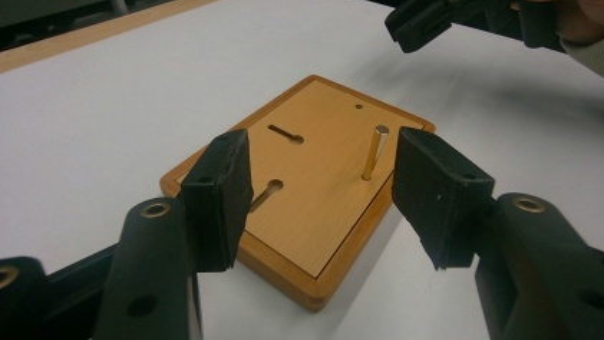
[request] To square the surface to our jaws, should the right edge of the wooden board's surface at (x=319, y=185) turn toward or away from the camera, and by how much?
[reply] Turn it toward the camera by 4 deg.
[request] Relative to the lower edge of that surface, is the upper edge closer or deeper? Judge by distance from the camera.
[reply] Deeper.
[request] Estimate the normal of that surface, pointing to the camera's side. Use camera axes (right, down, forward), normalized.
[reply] (0.07, -0.69, -0.72)
